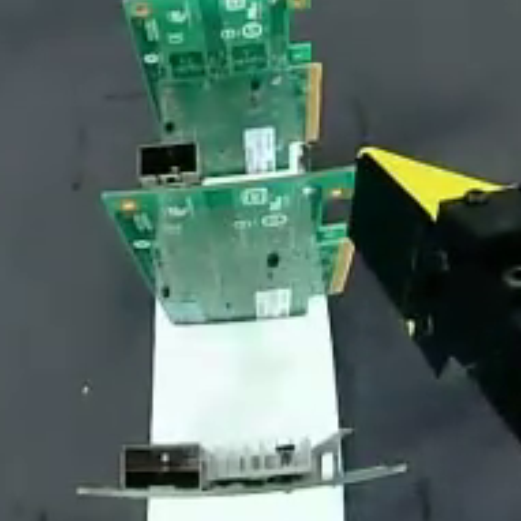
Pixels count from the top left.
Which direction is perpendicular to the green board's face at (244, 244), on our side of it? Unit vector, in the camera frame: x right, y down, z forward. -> x=0.10, y=0.92, z=-0.37
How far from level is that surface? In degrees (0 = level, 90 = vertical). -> 89 deg
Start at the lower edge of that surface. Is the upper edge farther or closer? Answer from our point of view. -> closer
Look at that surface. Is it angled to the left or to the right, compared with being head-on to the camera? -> right
